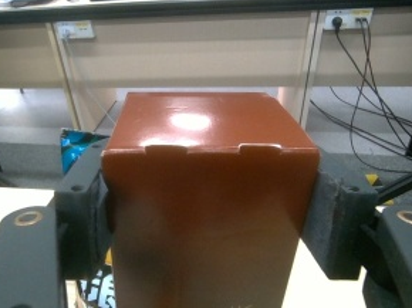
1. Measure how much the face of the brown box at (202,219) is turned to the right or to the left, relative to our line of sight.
right by 7°
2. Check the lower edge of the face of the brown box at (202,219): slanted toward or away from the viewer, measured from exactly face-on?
away
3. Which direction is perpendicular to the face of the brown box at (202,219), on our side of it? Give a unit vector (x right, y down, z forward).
x=0.11, y=0.46, z=-0.88
